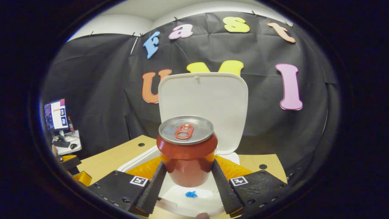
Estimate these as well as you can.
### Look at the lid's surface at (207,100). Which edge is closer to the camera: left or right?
right

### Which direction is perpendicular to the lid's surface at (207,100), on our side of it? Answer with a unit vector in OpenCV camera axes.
[-0.32, 0.20, -0.93]

